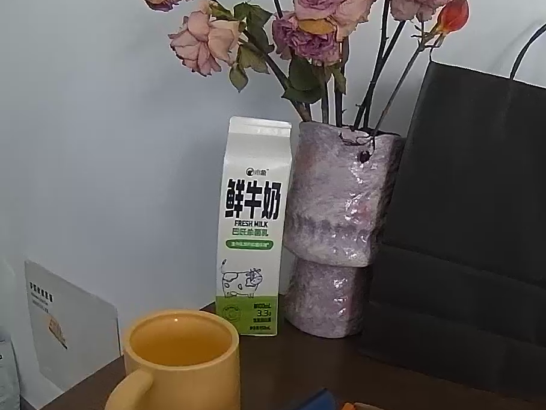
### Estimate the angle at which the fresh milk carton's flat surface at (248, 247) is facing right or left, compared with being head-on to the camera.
4° right

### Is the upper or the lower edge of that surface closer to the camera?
Upper

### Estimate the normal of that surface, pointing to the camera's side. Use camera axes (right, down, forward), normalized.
(0.11, 0.20, -0.97)

